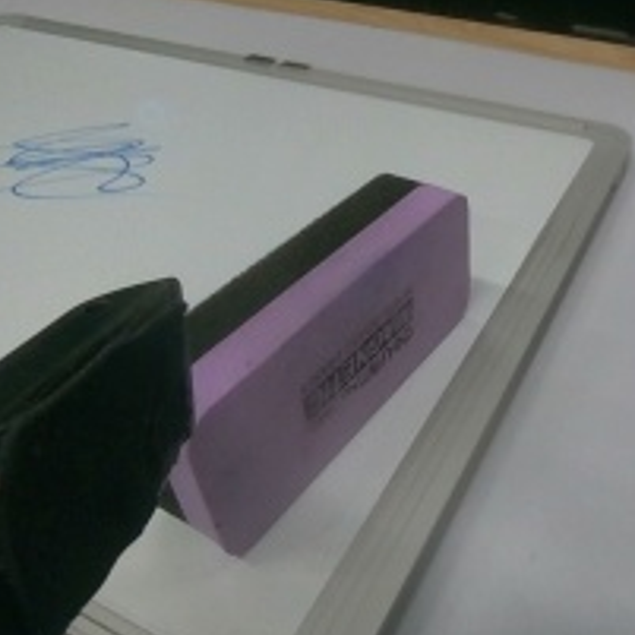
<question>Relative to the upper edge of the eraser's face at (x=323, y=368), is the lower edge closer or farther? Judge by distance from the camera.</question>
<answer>farther</answer>
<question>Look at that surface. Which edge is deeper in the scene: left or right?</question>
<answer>right</answer>
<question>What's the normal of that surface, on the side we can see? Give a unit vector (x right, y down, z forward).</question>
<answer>[0.75, 0.34, -0.57]</answer>
